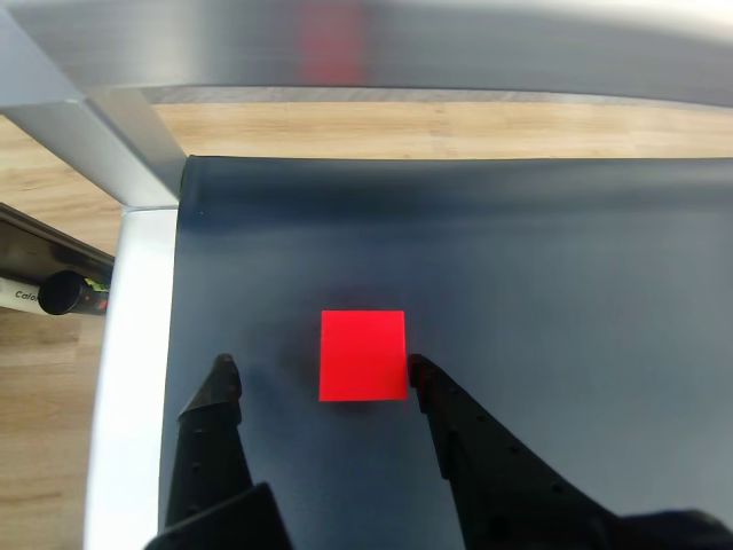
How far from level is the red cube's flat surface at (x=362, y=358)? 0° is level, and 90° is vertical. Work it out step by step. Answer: Normal (right, down, forward): (0.12, -0.24, -0.96)
Up: (0.13, -0.25, -0.96)
Result: 1°
